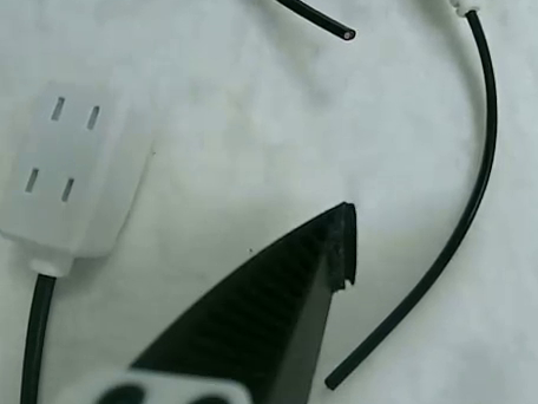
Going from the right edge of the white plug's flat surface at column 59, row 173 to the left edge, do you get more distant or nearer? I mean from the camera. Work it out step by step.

Normal (right, down, forward): [-0.28, -0.05, -0.96]
Result: More distant

